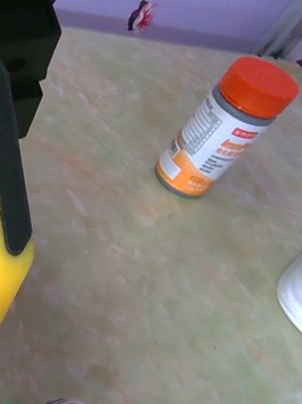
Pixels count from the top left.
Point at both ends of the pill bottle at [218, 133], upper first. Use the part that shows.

[277, 65] and [170, 190]

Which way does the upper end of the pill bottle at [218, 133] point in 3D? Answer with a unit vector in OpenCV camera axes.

[0.50, -0.67, -0.54]

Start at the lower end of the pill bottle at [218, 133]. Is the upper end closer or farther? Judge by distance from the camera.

Closer

